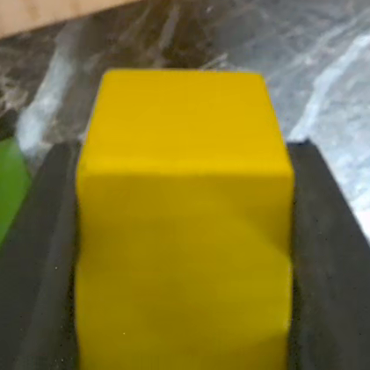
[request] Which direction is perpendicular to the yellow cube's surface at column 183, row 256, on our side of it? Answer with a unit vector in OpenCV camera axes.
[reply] [-0.01, 0.46, -0.89]
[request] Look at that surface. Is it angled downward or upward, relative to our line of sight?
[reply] down
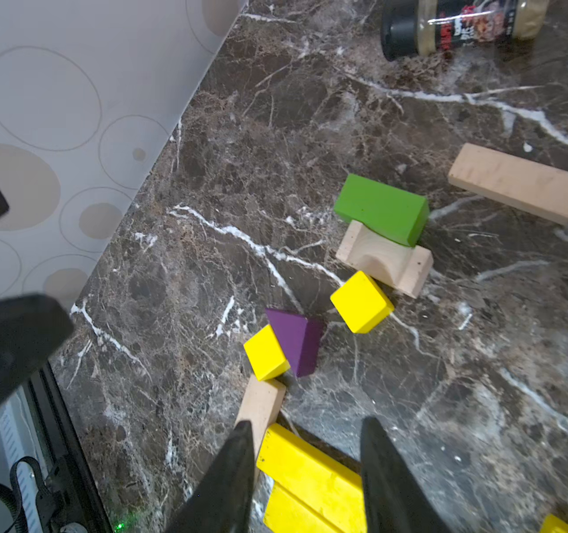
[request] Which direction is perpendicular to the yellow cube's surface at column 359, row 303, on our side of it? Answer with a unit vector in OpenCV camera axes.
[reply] [-0.52, -0.18, -0.84]
